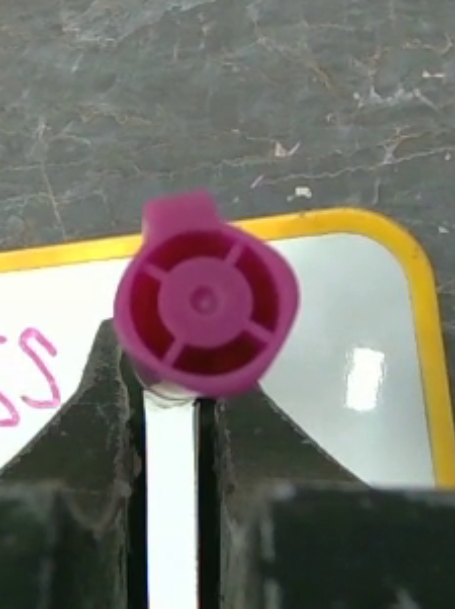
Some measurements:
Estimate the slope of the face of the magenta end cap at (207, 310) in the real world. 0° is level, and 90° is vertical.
31 degrees.

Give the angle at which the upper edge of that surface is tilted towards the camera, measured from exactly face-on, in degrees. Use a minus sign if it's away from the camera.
8

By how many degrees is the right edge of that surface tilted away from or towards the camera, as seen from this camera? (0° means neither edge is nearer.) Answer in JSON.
{"direction": "towards", "degrees": 5}

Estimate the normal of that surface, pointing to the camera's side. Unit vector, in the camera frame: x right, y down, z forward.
(-0.07, 0.14, -0.99)

